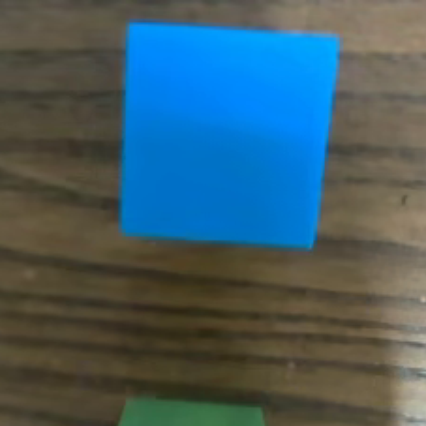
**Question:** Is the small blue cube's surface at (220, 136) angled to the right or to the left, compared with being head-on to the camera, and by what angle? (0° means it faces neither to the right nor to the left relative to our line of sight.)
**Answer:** 1° left

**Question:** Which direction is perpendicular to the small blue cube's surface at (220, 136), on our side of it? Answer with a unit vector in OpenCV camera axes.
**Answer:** x=-0.04, y=0.08, z=-1.00

